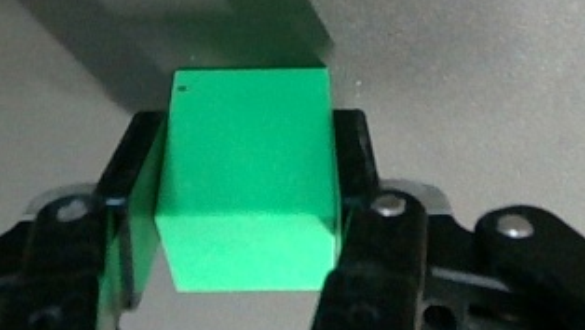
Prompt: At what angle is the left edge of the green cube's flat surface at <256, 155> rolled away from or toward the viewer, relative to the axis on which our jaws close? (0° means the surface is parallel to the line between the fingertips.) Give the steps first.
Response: Normal (right, down, forward): (-0.01, -0.48, -0.88)
Line between the fingertips: (1.00, -0.02, -0.01)
Result: 1 degree toward the viewer

